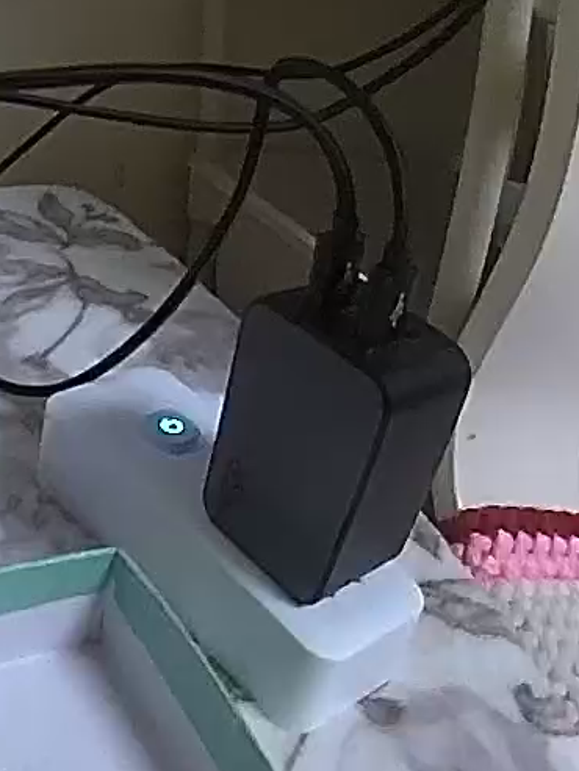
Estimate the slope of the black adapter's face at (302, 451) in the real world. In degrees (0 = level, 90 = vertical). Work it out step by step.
Normal (right, down, forward): (-0.62, 0.27, -0.74)
Up: (0.25, -0.84, -0.49)
Result: 89 deg
